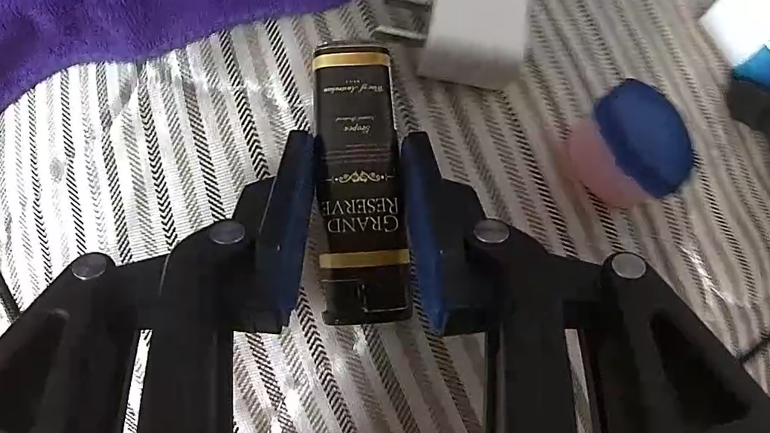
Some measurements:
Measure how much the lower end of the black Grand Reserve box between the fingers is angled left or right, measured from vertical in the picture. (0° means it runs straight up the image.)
5 deg right

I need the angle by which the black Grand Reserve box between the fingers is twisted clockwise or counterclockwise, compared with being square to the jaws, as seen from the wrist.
6 deg counterclockwise

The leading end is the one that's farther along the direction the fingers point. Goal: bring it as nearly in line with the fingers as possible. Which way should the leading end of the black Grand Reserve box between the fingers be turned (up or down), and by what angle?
turn it 50 deg down

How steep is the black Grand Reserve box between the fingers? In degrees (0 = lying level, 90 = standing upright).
5 deg

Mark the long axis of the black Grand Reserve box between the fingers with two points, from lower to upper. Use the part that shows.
column 374, row 324 and column 350, row 41

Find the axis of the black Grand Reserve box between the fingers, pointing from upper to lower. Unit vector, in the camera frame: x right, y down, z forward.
(0.09, 1.00, -0.01)

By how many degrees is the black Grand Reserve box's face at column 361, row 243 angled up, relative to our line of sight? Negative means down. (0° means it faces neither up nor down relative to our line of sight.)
-6

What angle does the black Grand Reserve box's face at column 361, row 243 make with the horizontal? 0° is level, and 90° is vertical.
8 deg

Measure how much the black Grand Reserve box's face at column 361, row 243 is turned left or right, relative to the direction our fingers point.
0 deg

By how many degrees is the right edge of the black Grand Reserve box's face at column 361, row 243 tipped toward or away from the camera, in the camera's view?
2 deg away

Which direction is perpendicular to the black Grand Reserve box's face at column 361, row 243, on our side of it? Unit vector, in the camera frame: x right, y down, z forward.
(0.08, 0.04, -1.00)

